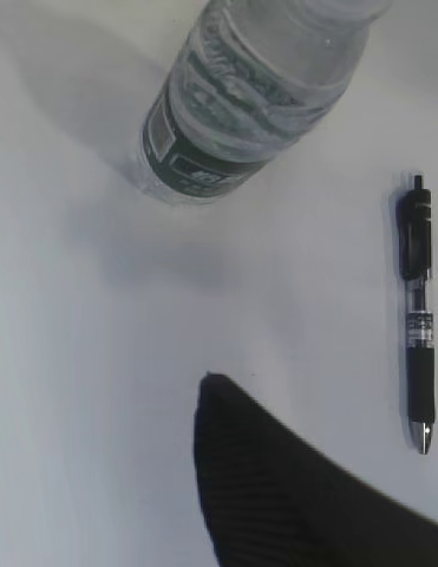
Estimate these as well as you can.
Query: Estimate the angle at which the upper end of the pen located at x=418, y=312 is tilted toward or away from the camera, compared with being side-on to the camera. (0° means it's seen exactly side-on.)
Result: 4 degrees away from the camera
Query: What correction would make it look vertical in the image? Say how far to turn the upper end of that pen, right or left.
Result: turn it 2 degrees right
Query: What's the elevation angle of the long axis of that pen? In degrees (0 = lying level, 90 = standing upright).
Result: 0 degrees
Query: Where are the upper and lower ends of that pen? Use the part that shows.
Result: x=412, y=175 and x=424, y=454
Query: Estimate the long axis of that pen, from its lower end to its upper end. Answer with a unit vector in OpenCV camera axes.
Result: (0.01, -0.99, 0.11)
